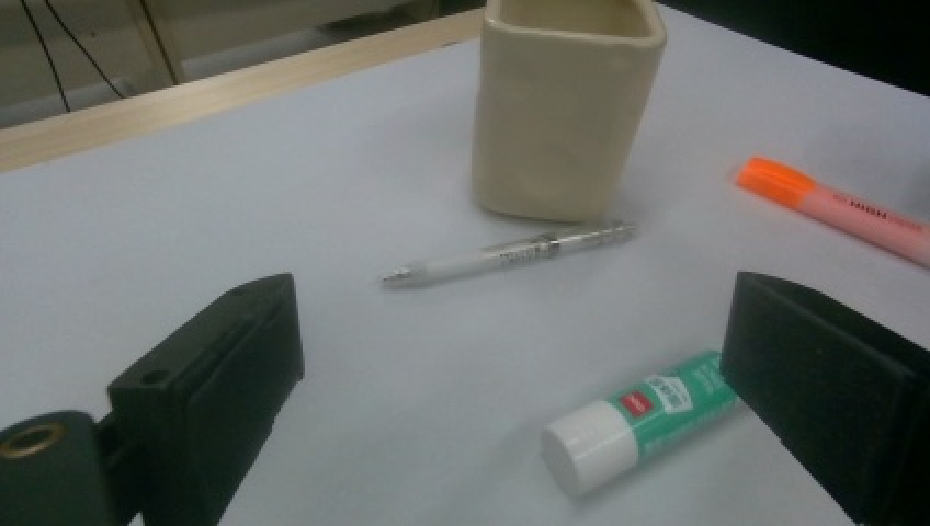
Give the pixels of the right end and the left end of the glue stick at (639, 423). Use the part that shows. (733, 373) and (549, 470)
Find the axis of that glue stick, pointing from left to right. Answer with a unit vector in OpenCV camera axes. [0.90, -0.30, 0.32]
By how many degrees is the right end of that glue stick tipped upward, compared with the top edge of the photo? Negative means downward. 28
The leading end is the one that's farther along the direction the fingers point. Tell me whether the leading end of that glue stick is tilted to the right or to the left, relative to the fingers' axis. Right.
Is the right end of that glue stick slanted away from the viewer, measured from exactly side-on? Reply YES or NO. YES
